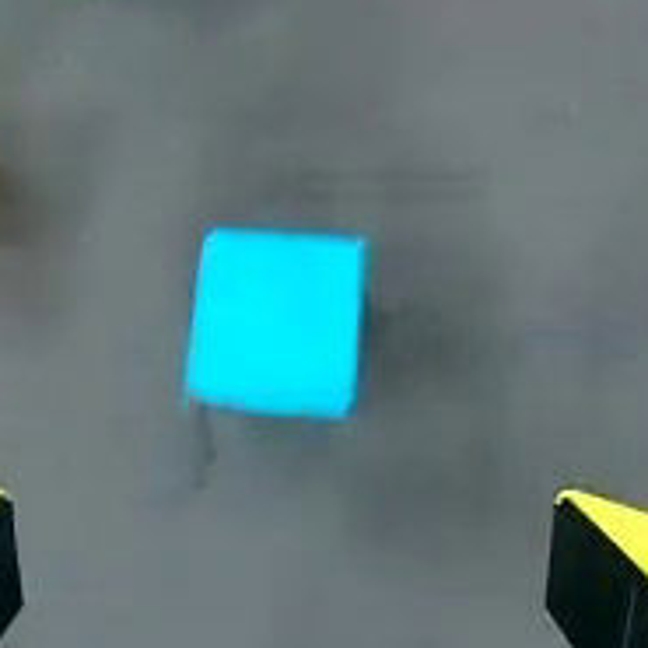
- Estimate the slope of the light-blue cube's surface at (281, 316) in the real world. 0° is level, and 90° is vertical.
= 2 degrees
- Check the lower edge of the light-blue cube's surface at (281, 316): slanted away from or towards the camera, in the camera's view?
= towards the camera
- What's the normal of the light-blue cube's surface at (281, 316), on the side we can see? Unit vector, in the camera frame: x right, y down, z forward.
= [-0.02, -0.19, -0.98]
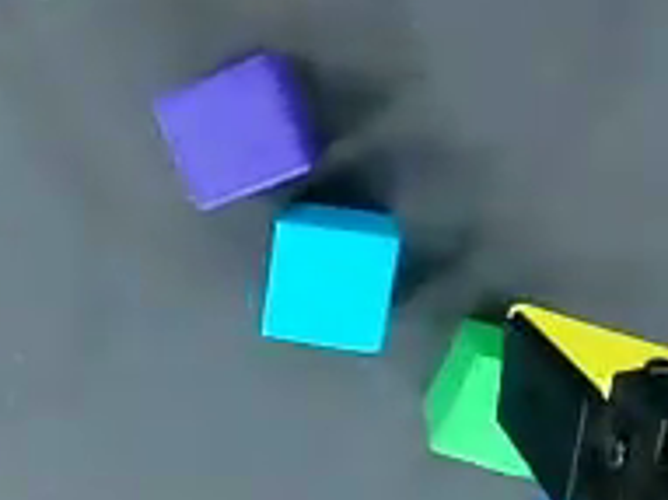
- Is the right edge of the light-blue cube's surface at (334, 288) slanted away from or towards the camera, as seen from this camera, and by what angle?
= 4 degrees towards the camera
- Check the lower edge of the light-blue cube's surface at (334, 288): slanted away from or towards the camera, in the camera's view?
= away from the camera
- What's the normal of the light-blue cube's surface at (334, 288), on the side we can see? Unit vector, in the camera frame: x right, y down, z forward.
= [-0.06, 0.25, -0.97]
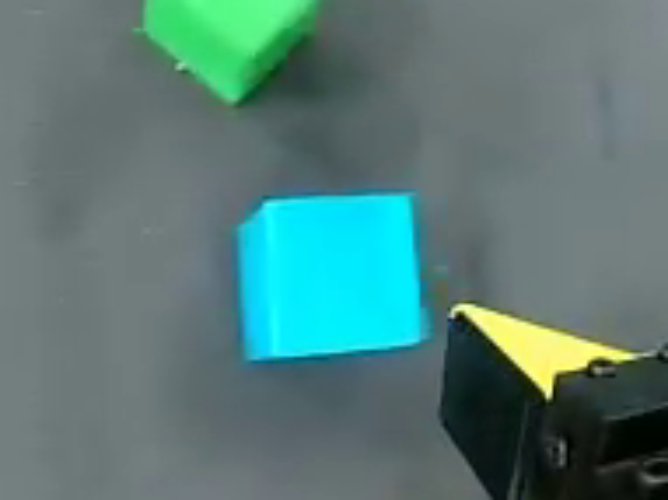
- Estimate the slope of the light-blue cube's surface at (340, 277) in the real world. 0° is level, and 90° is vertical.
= 0 degrees
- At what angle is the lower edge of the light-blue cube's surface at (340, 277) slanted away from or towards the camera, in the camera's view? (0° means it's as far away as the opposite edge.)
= 8 degrees towards the camera
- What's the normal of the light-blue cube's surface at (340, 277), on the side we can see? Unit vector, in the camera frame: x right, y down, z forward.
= [0.26, -0.17, -0.95]
